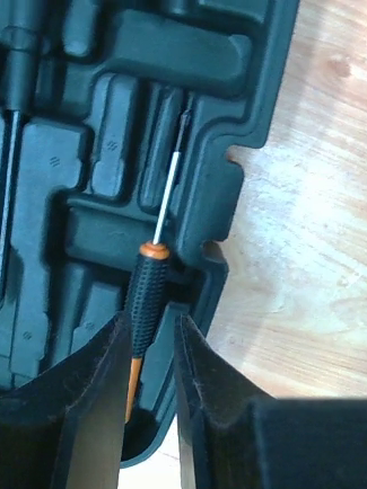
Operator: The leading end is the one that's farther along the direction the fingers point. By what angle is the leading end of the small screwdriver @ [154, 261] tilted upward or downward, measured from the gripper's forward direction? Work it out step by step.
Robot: Ends: upper [185, 101]; lower [124, 420]
Axis, lower to upper (right, down, forward): (0.20, -0.96, -0.22)
Fingers: (-0.02, -0.73, 0.69)
Result: Upward by 56 deg.
